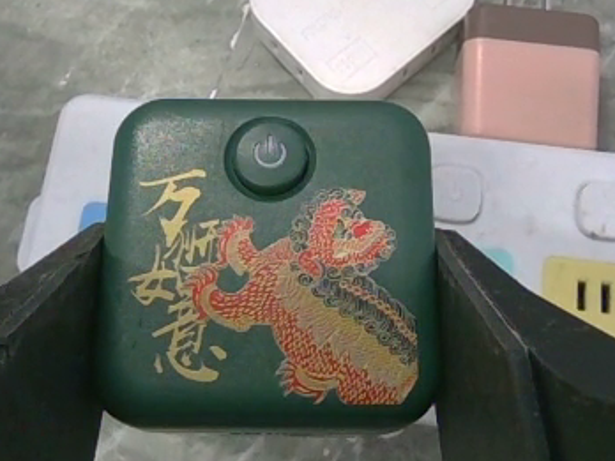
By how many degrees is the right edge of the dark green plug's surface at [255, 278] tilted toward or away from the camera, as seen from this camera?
Toward the camera by 3 deg.

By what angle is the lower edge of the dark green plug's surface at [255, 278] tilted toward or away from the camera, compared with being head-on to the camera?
Toward the camera by 6 deg.

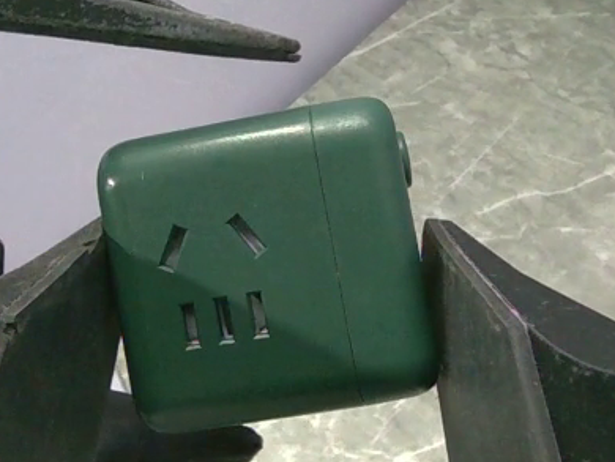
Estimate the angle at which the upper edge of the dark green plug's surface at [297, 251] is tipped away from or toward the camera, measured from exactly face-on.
Toward the camera by 5 deg.

